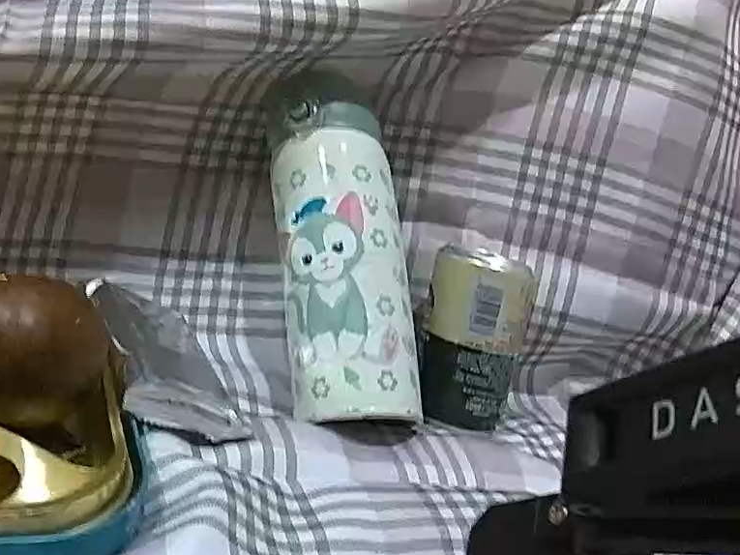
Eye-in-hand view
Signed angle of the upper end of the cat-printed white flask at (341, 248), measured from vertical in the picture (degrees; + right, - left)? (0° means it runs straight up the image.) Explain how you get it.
Ends: upper (314, 72); lower (357, 427)
Result: -7
